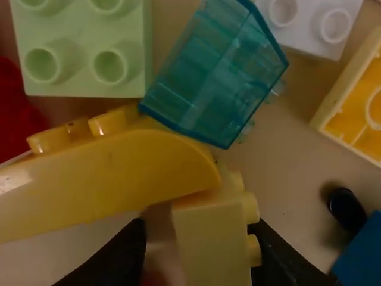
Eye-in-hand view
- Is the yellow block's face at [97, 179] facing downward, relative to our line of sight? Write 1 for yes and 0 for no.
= 1
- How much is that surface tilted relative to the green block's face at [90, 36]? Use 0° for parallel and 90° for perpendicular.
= 2°
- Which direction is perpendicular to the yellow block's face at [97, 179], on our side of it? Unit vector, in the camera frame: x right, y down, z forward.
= (0.03, 0.25, -0.97)
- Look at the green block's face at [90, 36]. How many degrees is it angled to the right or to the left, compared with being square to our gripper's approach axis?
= right by 4°
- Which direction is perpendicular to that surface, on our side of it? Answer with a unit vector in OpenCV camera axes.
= (0.04, 0.22, -0.98)
